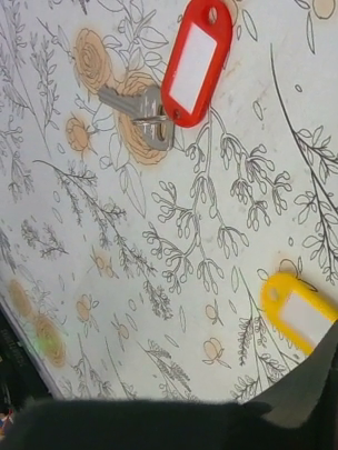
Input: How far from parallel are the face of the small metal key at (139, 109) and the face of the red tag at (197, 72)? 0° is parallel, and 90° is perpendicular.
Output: 3 degrees
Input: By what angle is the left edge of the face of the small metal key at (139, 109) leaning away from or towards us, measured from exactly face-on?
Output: 57 degrees away
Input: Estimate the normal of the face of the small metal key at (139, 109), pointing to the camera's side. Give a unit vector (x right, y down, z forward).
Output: x=-0.81, y=0.17, z=-0.56
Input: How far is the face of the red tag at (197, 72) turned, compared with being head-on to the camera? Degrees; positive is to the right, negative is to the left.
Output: -48
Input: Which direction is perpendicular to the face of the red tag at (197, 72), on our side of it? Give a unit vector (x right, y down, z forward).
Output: x=-0.78, y=0.20, z=-0.60
